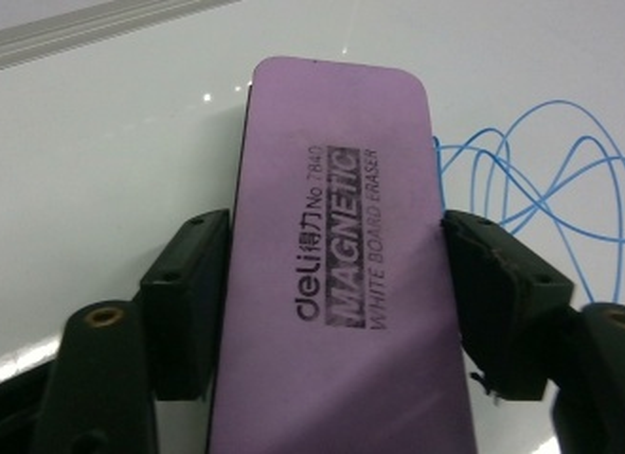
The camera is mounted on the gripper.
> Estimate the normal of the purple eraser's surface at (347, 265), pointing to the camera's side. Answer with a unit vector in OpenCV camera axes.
(0.13, -0.44, -0.89)
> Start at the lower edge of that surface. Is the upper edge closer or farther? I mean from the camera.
farther
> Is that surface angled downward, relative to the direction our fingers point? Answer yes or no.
no
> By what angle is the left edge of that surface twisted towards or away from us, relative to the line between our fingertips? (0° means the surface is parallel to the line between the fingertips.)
towards by 5 degrees
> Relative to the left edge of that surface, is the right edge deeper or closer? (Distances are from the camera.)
deeper
